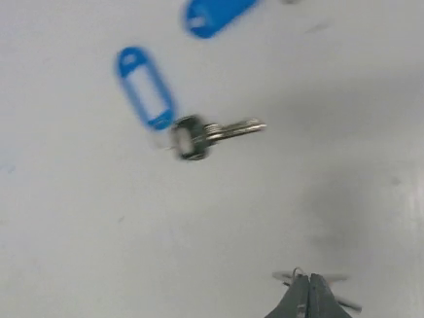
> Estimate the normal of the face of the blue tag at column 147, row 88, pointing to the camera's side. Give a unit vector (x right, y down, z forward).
x=-0.38, y=-0.03, z=-0.92
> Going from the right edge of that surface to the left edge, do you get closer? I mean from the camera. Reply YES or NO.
NO
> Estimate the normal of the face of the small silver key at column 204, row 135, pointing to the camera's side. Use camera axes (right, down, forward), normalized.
x=-0.37, y=-0.02, z=-0.93
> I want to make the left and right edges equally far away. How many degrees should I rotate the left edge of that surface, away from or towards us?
Turn it 23 degrees towards us.
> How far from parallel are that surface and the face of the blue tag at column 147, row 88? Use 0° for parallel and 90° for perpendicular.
1 degree.
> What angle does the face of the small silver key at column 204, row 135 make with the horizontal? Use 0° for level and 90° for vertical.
0 degrees.
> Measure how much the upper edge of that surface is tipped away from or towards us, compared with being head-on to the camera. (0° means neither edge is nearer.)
5 degrees away.
